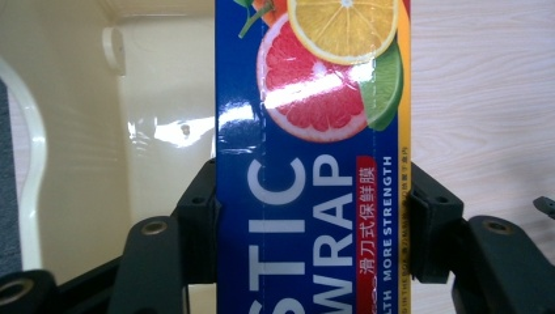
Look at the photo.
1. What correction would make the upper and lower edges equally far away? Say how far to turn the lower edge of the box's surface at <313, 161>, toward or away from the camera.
0 degrees.
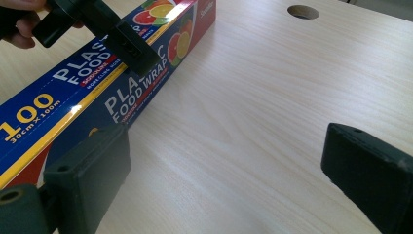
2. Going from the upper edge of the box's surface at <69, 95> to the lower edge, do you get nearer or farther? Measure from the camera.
Nearer.
